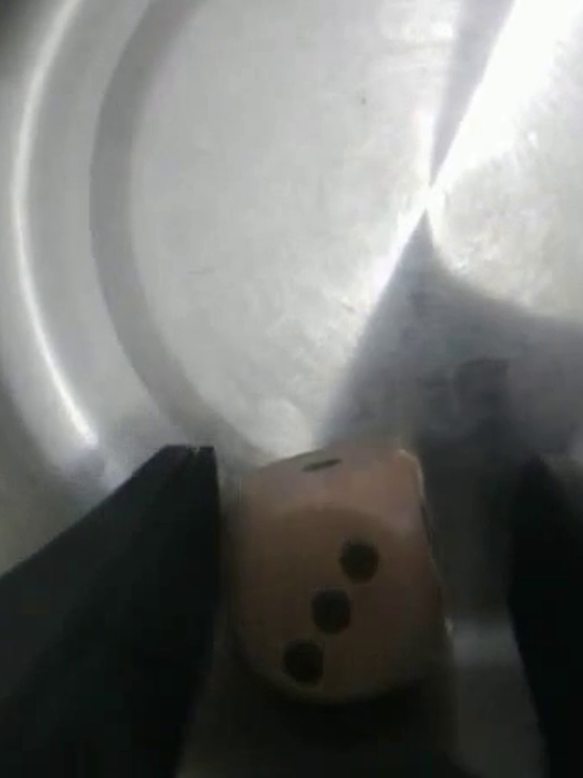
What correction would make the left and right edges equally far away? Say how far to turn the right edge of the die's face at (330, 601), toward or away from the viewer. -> Turn it 4° away from the viewer
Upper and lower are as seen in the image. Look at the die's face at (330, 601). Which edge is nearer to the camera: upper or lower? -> Upper
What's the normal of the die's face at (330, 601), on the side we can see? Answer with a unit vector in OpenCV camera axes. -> [-0.11, 0.09, -0.99]
